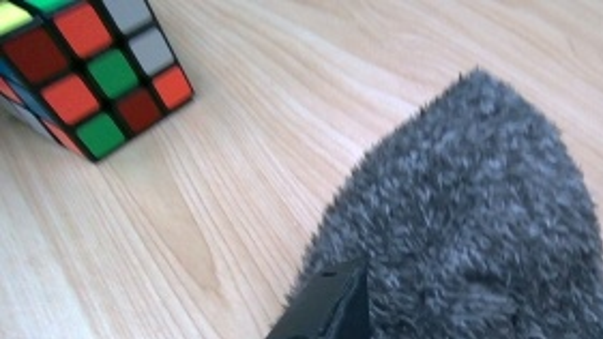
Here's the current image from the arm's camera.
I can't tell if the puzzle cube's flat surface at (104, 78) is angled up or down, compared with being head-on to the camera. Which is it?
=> down
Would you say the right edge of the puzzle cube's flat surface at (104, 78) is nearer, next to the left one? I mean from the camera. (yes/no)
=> no
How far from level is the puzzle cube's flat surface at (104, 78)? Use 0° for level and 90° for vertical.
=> 87°
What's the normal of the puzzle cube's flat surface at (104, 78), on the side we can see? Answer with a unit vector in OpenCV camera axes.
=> (0.70, 0.37, -0.61)
